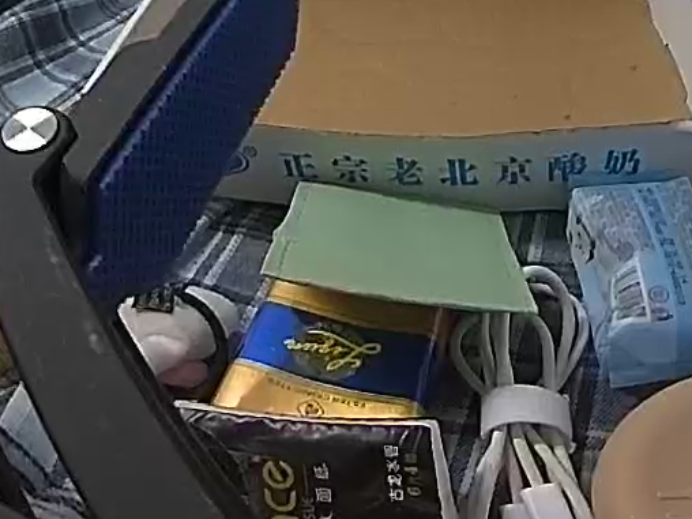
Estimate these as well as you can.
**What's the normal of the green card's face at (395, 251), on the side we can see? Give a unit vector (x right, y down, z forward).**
[0.10, -0.91, -0.41]

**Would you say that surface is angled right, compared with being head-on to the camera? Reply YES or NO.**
YES

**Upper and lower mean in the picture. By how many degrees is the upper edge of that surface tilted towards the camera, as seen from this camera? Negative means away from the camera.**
-67

